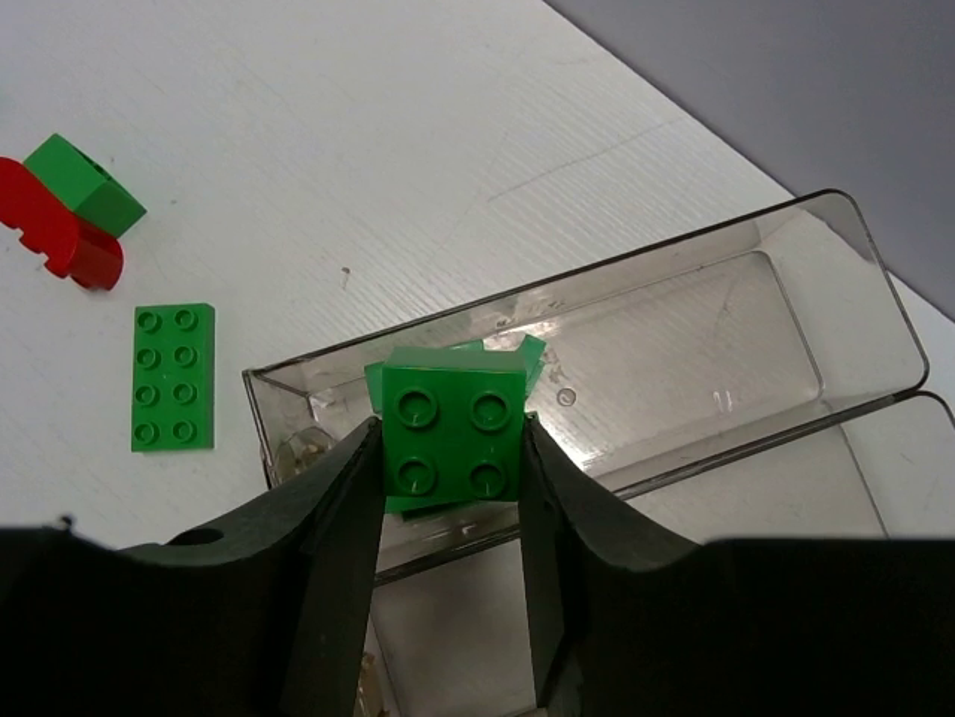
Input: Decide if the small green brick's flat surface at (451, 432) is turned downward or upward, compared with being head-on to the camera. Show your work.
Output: Normal (right, down, forward): [0.04, 0.18, -0.98]
Result: Downward
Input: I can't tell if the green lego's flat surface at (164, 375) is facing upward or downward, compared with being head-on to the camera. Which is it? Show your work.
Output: Normal (right, down, forward): [0.04, -0.16, -0.99]
Result: Upward
